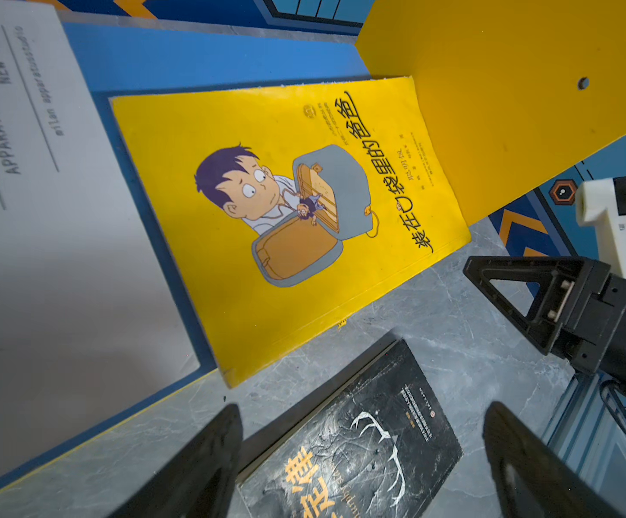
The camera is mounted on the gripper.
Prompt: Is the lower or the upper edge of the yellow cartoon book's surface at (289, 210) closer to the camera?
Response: lower

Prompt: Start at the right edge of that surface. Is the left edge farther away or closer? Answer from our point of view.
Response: closer

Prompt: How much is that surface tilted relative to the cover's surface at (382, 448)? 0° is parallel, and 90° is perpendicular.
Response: 4 degrees

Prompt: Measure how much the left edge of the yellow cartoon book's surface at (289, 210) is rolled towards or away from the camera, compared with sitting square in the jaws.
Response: 29 degrees towards

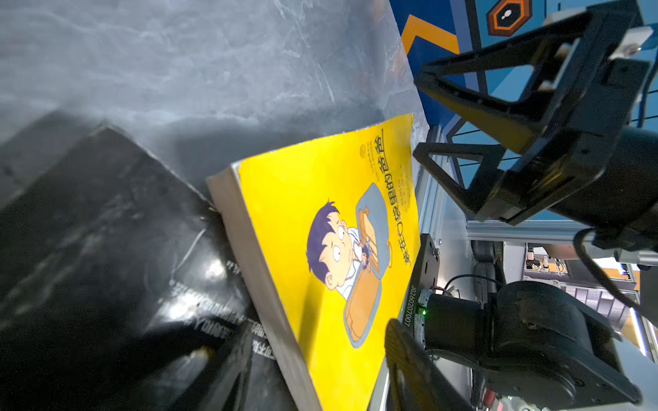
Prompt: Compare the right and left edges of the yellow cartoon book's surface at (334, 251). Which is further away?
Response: right

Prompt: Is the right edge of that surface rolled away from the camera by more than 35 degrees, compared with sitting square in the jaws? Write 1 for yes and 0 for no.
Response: 1

